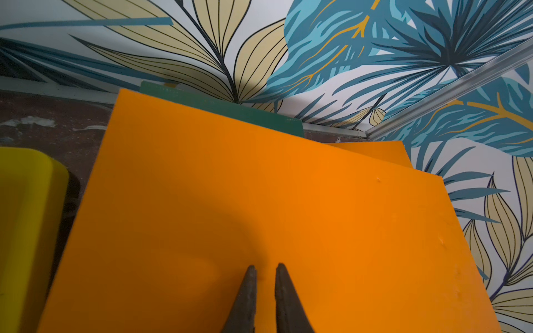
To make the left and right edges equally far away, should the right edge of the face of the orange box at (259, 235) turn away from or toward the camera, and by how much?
Turn it toward the camera by 24°
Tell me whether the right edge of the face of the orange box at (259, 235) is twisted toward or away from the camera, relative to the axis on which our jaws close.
Away
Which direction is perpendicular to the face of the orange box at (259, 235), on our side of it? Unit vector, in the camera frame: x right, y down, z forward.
x=0.44, y=-0.36, z=-0.82
